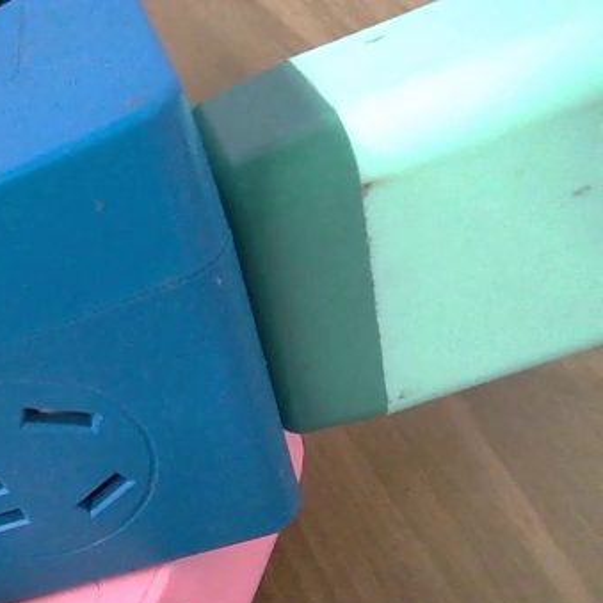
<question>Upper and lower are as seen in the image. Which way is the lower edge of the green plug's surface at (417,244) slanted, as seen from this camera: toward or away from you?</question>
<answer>away from me</answer>
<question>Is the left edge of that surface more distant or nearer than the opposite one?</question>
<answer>nearer</answer>
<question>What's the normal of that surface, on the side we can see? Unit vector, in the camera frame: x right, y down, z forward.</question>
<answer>x=0.29, y=0.41, z=-0.86</answer>
